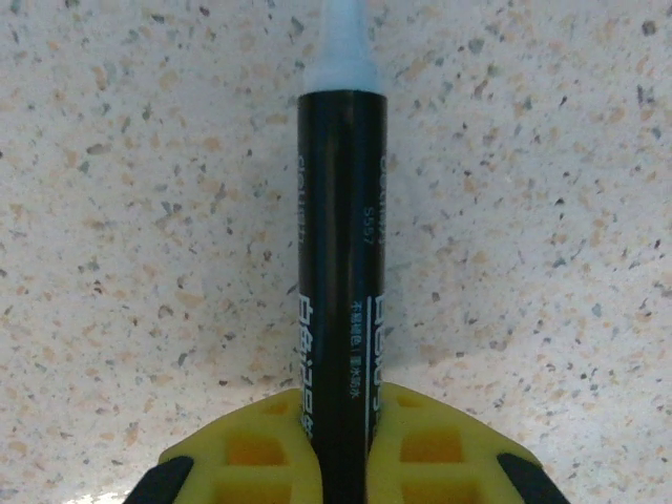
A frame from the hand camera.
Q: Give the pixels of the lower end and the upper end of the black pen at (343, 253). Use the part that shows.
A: (339, 503) and (346, 0)
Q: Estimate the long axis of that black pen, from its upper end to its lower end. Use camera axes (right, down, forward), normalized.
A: [-0.01, 0.99, 0.11]
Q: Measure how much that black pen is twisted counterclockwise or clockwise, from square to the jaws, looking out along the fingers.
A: Clockwise by 2 degrees.
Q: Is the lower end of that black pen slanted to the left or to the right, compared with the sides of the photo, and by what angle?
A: To the left by 1 degree.
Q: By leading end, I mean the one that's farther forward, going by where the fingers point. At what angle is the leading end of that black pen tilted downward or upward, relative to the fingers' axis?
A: Upward by 71 degrees.
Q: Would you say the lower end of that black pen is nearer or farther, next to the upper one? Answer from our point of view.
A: Farther.
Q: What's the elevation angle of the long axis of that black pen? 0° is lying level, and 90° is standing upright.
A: 3 degrees.
